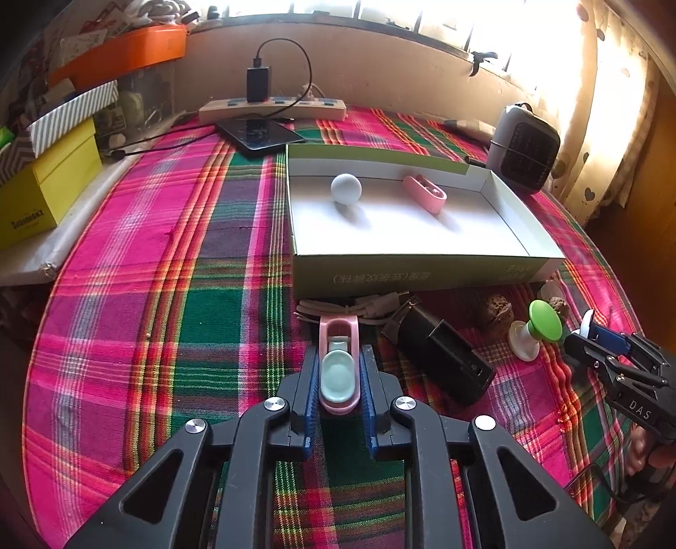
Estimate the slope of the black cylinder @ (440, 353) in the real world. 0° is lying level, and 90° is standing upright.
1°.
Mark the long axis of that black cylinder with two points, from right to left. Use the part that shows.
(484, 394) and (396, 312)
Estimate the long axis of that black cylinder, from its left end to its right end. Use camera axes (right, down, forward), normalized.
[0.67, 0.61, -0.42]
